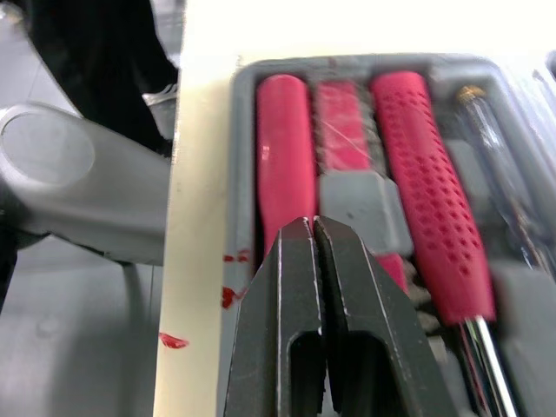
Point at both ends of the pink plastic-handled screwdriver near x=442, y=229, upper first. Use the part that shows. x=391, y=71 and x=501, y=416
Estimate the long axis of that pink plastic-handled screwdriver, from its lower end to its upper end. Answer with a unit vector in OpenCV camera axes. x=-0.08, y=-0.90, z=0.44
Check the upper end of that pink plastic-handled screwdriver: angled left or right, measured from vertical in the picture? left
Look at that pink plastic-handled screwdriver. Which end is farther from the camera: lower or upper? upper
